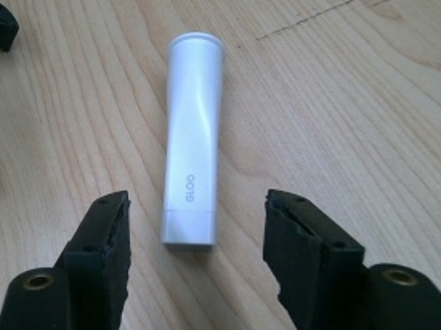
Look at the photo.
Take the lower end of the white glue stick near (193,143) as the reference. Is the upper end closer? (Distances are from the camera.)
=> no
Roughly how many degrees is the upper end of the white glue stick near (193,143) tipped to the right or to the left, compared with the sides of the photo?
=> 3 degrees right
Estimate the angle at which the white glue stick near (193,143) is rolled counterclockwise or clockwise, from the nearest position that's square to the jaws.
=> 5 degrees CW
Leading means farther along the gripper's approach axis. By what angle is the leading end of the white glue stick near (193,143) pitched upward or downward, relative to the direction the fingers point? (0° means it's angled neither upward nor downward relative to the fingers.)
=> 54 degrees up
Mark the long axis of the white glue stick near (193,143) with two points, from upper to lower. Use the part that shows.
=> (198,32) and (187,245)
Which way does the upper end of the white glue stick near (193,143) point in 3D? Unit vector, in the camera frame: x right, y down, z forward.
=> x=0.02, y=-0.92, z=0.39
